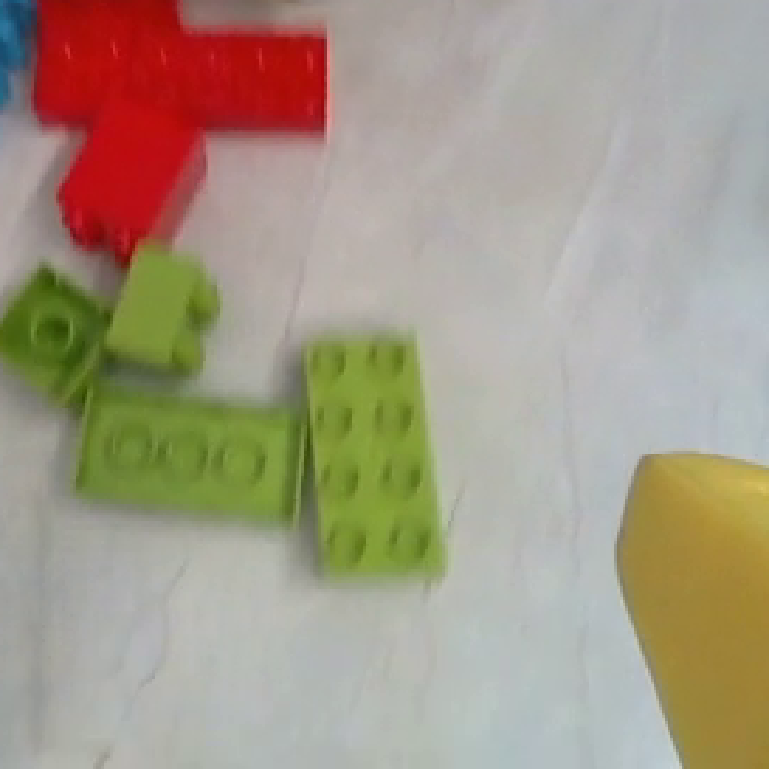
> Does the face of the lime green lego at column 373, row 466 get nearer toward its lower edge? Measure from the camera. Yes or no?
Yes.
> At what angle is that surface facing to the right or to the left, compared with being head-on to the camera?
5 deg to the right.
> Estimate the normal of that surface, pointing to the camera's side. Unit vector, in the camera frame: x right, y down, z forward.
[0.10, -0.22, -0.97]
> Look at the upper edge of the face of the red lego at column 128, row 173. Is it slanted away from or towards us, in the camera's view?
Away from us.
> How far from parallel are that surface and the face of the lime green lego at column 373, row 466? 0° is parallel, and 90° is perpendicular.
2 deg.
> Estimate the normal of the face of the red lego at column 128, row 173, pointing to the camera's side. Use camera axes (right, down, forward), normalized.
[0.07, -0.21, -0.98]
